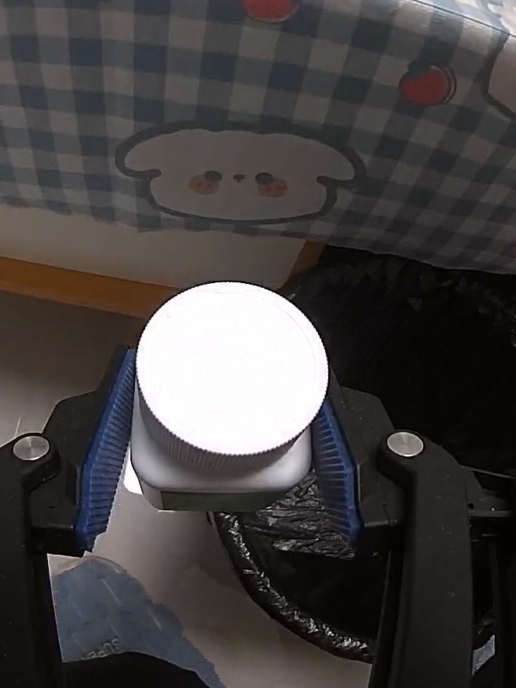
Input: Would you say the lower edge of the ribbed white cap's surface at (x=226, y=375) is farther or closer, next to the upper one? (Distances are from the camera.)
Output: Closer
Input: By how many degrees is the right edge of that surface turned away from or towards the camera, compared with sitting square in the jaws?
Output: Away by 1°
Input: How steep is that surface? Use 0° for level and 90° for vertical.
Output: 6°
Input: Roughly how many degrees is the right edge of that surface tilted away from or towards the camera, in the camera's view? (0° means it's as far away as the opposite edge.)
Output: Away by 3°
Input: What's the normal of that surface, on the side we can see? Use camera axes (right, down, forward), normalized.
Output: [0.11, -0.45, -0.88]
